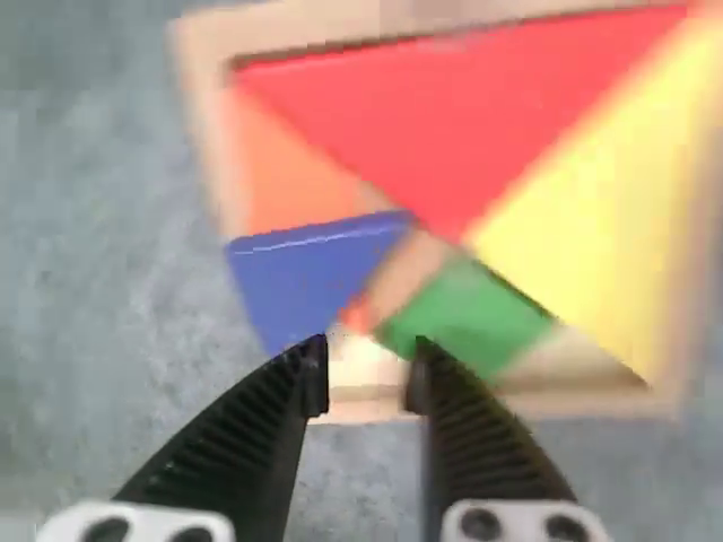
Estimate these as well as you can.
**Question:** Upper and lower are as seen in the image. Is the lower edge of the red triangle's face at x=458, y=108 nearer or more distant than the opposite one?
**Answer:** more distant

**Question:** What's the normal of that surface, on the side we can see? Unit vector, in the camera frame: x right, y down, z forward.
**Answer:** (-0.12, 0.47, -0.88)

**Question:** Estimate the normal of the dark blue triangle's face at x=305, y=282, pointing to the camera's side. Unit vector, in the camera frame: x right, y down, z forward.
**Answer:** (-0.11, 0.55, -0.83)

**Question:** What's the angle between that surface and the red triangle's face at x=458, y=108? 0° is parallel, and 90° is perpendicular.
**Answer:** 6°

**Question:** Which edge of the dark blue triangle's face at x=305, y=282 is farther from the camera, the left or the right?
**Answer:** left

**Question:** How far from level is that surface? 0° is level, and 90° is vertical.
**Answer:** 6°

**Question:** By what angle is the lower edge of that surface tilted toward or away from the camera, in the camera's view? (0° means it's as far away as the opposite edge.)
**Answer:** 36° away

